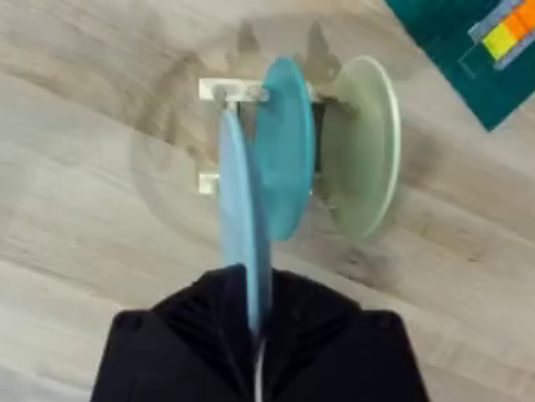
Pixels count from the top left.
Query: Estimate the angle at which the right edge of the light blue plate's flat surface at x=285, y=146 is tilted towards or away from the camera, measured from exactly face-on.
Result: Towards by 72 deg.
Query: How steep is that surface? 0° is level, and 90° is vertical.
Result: 81 deg.
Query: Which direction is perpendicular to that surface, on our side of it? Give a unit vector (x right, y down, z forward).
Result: [-0.96, 0.01, -0.27]
